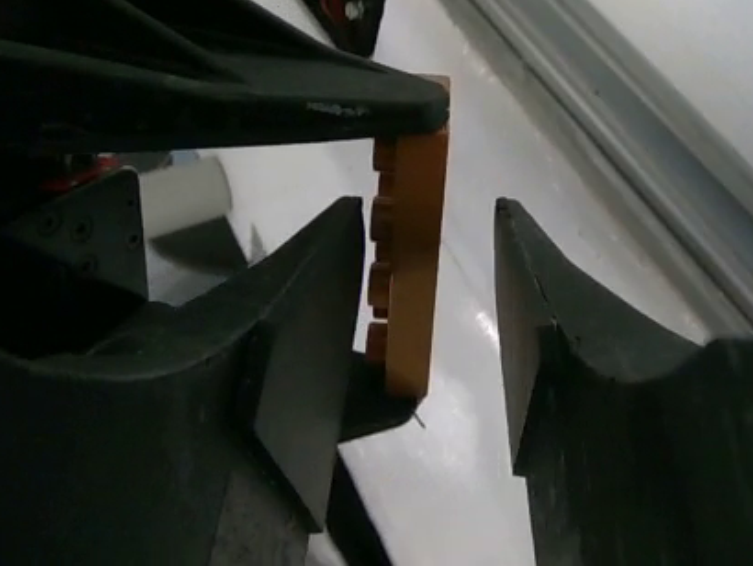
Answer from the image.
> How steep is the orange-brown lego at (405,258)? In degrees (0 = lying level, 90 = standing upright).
5 deg
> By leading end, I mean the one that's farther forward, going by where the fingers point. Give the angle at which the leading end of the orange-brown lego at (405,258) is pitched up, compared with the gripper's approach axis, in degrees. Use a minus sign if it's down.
63
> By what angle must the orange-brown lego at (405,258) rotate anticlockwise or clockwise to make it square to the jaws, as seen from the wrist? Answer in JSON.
{"turn": "anticlockwise", "degrees": 4}
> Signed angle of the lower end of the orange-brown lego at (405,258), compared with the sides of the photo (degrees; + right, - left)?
-2
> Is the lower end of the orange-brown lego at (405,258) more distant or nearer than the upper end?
More distant
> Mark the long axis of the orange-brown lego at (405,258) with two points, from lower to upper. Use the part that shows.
(399,397) and (411,127)
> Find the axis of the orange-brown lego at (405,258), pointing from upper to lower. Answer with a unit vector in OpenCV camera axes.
(-0.01, 0.82, 0.58)
